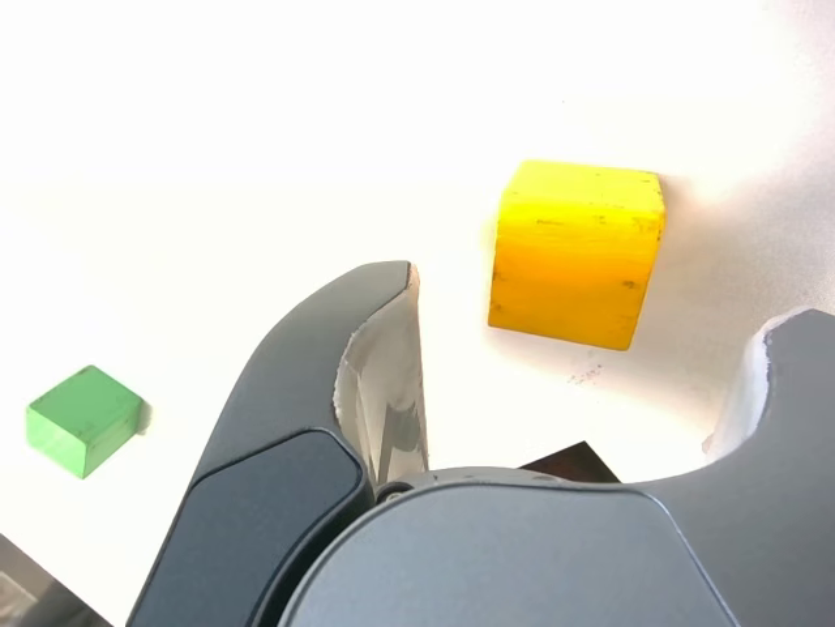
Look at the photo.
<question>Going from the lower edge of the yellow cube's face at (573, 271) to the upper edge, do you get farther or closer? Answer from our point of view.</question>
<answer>closer</answer>
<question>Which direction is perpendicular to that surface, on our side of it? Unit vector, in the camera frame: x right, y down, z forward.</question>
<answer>[-0.30, 0.49, -0.82]</answer>
